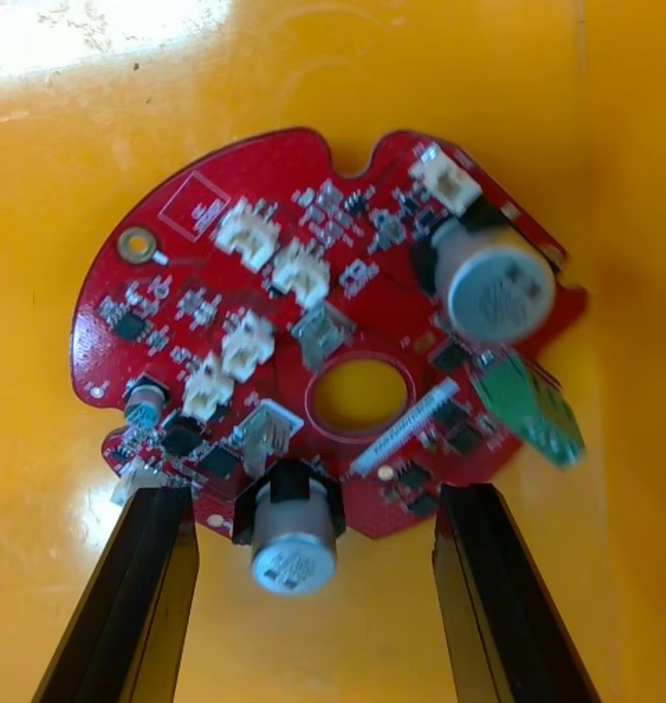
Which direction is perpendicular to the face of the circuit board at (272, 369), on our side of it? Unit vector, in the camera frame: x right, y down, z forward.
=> [0.16, 0.52, -0.84]
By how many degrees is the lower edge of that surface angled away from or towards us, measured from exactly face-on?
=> Away by 33°
